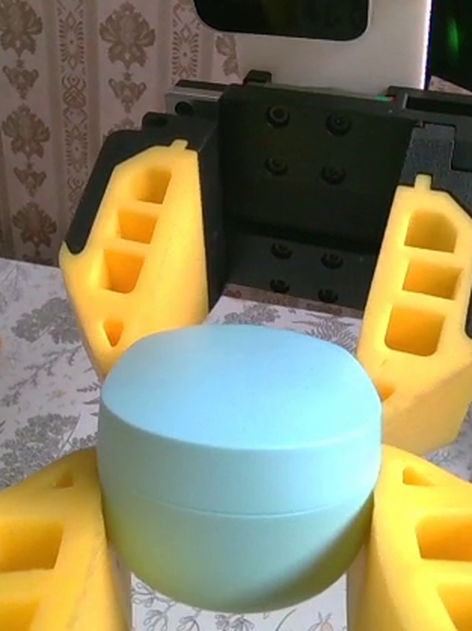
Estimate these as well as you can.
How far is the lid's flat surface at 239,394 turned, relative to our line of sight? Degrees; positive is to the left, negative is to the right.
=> -4
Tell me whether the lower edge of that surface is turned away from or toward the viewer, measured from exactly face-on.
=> Toward
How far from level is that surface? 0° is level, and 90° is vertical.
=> 12 deg
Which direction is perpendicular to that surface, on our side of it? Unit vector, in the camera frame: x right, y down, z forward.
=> x=0.03, y=-0.92, z=-0.38
